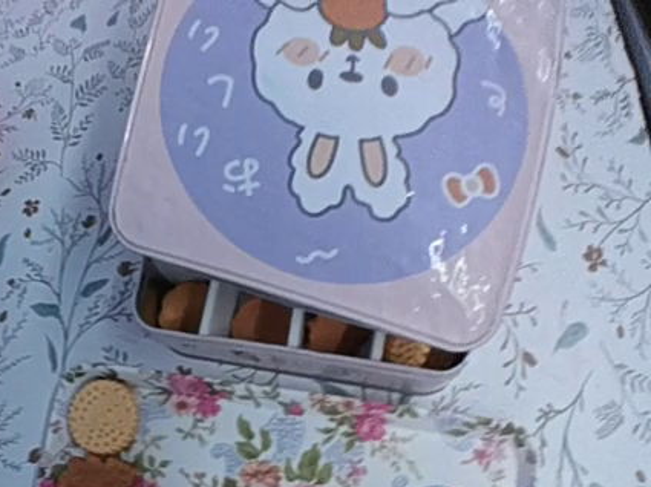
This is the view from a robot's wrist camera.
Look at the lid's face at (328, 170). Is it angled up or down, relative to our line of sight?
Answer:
up
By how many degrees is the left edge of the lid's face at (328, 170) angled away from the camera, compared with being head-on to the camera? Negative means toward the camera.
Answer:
2
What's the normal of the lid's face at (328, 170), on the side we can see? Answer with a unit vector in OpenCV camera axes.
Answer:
[-0.04, -0.12, -0.99]
